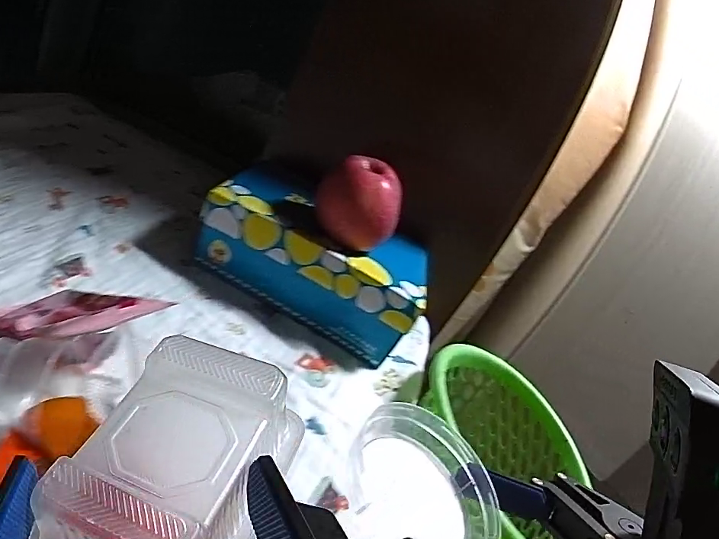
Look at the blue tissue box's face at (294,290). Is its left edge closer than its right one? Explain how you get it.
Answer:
Normal (right, down, forward): [-0.20, 0.46, -0.87]
Result: No.
